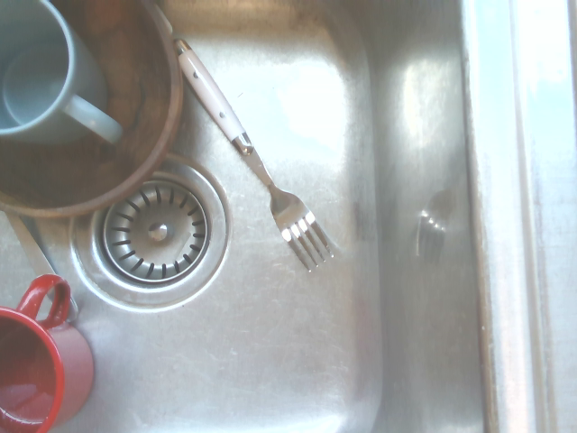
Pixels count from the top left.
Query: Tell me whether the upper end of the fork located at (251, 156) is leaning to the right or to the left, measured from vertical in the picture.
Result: to the left
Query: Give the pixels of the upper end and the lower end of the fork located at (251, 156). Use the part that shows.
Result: (173, 41) and (323, 262)
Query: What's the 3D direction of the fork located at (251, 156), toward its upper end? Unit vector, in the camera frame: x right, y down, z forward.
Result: (-0.56, -0.83, -0.04)
